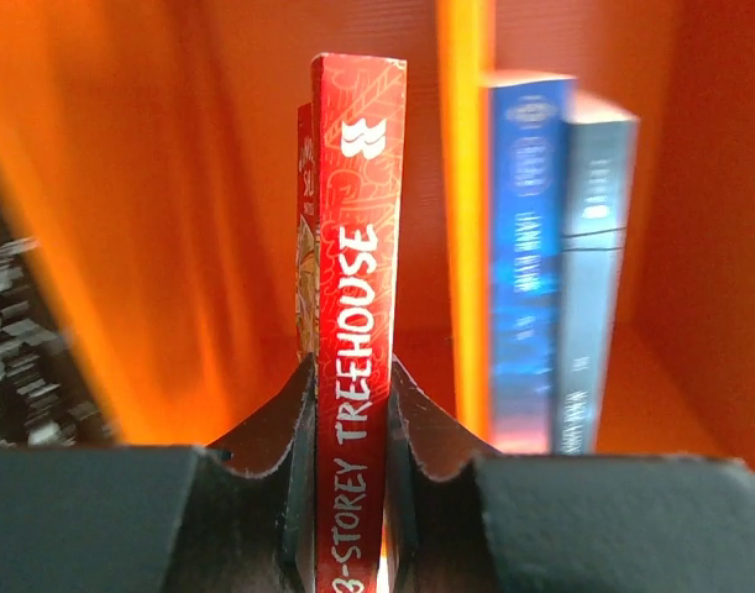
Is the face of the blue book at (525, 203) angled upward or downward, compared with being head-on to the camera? Downward.
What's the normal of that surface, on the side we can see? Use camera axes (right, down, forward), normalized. (-0.14, 0.53, -0.84)
